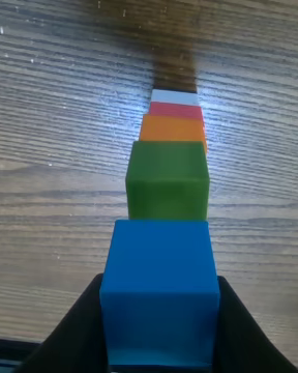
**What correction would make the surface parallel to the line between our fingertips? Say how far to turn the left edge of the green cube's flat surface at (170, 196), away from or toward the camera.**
turn it 1° toward the camera

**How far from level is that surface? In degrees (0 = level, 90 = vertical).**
11°

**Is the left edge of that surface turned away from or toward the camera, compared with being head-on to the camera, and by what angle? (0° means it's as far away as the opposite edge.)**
4° away

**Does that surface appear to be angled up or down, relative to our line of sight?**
down

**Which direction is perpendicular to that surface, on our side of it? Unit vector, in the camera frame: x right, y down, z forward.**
x=-0.13, y=0.36, z=-0.92

